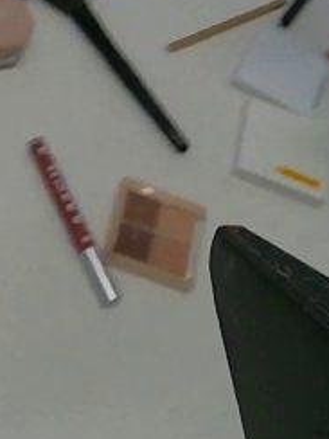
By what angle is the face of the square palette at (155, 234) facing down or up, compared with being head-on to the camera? Up by 25°.
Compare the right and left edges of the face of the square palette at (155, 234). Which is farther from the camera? The right edge.
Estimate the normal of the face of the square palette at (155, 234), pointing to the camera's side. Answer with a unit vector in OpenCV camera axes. (0.38, -0.42, -0.83)
